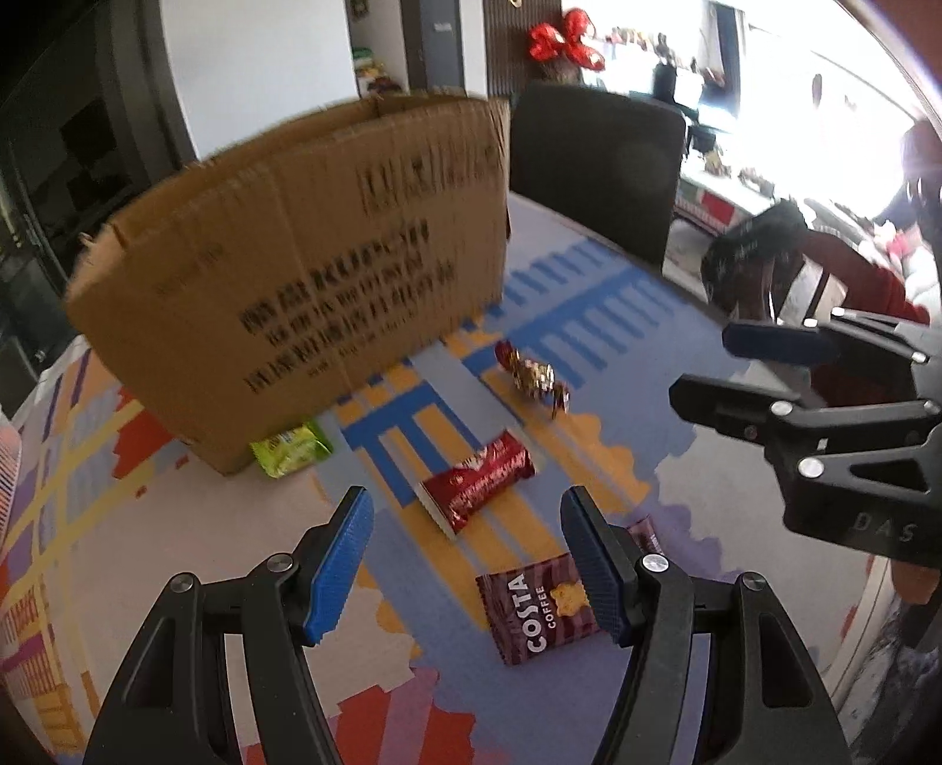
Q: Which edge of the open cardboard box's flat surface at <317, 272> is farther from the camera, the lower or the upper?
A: lower
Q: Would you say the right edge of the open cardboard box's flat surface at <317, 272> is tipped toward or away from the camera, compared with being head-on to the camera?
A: away
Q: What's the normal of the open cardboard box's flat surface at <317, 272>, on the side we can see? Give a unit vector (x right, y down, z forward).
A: [0.64, 0.62, -0.46]
